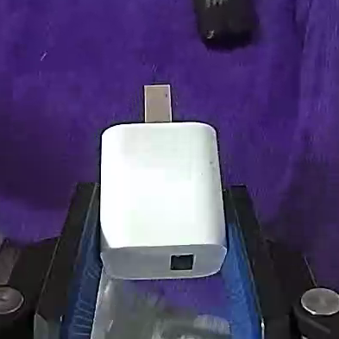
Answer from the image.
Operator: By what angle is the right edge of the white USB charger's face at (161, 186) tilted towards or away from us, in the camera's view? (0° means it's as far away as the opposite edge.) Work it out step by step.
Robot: Normal (right, down, forward): (-0.02, -0.38, -0.93)
Result: 2° towards
